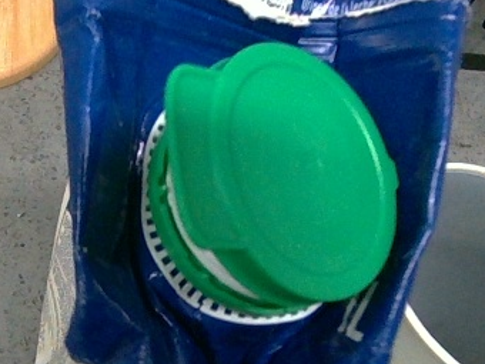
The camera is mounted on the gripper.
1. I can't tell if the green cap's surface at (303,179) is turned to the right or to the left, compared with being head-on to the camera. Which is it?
Right.
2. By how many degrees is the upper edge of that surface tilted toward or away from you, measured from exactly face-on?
15° away.
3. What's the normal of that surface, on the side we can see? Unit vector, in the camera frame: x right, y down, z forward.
(0.51, -0.20, -0.83)
